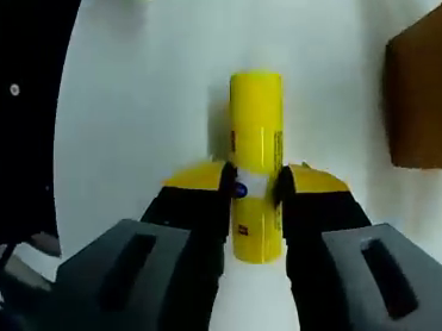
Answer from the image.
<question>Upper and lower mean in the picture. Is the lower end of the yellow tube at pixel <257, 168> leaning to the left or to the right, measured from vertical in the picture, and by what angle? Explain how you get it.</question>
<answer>Ends: lower <256, 262>; upper <257, 71>
Result: 0 degrees</answer>
